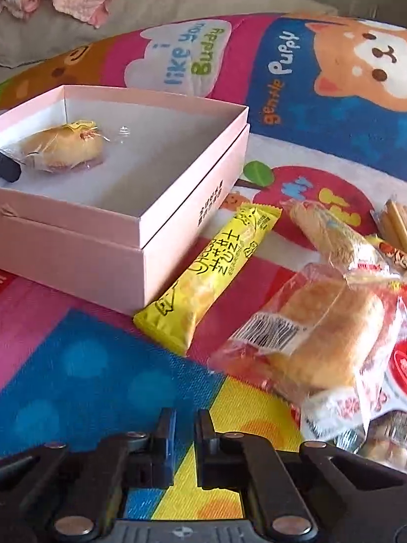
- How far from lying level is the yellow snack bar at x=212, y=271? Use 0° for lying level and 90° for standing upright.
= 3°.
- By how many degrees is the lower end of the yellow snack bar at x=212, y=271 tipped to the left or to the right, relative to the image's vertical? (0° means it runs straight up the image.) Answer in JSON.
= {"direction": "left", "degrees": 39}
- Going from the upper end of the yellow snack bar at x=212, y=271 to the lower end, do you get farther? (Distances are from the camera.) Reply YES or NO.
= NO
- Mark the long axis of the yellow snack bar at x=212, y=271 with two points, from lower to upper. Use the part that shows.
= x=155, y=342 and x=270, y=201
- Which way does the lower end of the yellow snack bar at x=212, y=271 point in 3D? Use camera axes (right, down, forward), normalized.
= [-0.50, 0.60, -0.62]
